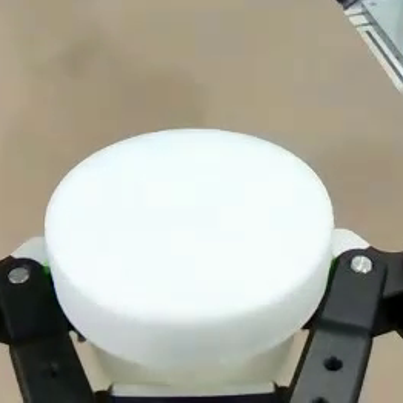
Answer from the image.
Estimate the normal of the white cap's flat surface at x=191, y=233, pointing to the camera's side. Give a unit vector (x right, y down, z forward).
x=-0.03, y=-0.67, z=-0.74

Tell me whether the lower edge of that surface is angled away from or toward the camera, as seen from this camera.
toward

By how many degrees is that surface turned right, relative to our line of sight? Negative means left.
-3

